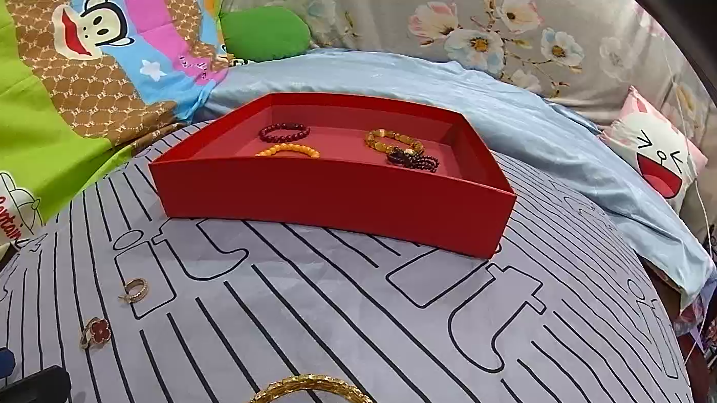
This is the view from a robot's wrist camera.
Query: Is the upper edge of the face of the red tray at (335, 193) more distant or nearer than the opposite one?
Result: nearer
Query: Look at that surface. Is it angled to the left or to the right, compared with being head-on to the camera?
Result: to the left
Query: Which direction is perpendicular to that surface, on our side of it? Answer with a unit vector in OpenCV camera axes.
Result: x=-0.15, y=0.51, z=-0.85
